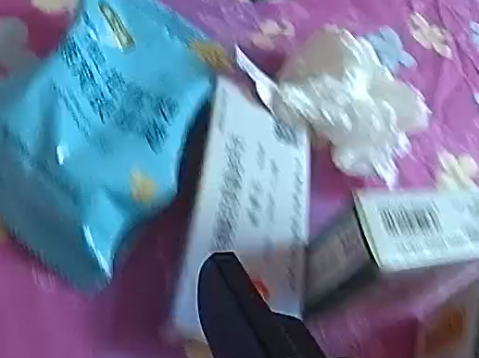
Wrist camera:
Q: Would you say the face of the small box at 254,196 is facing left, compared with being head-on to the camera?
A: No
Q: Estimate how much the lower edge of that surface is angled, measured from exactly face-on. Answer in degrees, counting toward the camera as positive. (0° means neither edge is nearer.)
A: 32
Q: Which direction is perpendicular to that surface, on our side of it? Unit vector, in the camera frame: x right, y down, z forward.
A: (0.41, -0.51, -0.76)
